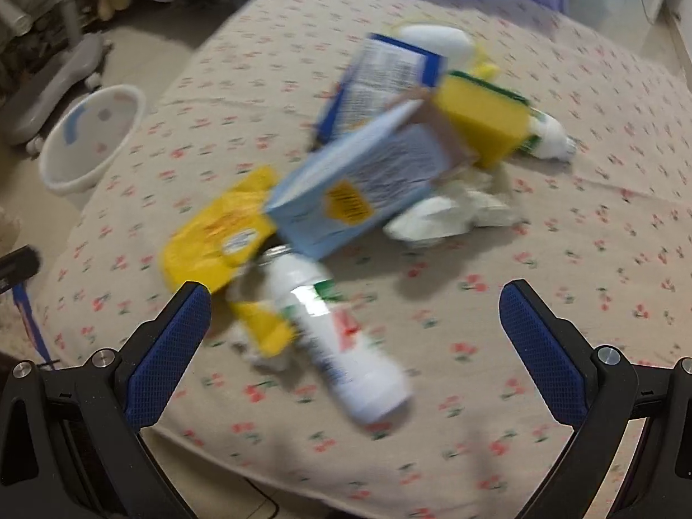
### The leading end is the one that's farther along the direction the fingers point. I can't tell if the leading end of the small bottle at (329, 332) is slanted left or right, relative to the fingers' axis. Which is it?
left

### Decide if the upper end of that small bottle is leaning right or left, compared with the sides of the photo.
left

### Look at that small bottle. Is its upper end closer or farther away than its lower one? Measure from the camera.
farther away

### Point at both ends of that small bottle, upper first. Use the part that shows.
(275, 245) and (387, 414)

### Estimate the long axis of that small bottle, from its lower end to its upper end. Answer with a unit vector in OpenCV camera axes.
[-0.54, -0.74, 0.40]

